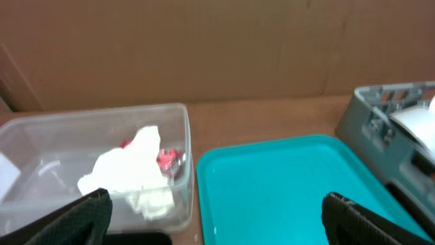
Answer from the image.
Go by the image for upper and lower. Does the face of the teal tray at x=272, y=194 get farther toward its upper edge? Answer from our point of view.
Yes.

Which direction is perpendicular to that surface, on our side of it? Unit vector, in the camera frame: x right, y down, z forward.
[-0.03, -0.79, -0.61]

